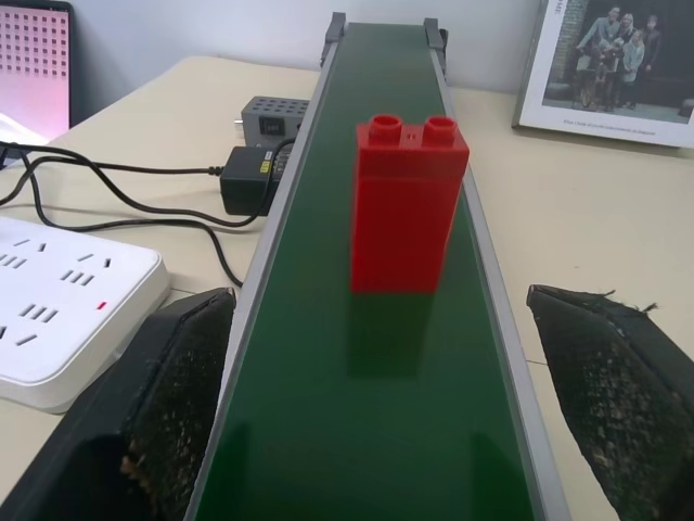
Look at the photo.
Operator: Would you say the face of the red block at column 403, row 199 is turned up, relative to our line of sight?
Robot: no
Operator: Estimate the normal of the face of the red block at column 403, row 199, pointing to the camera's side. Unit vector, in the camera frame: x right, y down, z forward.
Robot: (-0.01, 0.59, -0.81)
